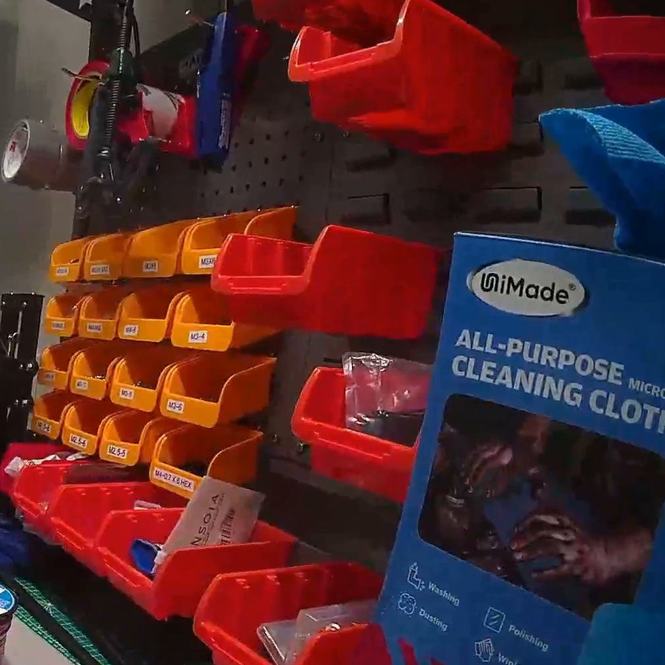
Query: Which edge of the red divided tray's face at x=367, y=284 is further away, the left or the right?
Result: Right
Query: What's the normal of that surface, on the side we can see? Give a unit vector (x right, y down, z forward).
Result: (0.75, 0.25, -0.62)
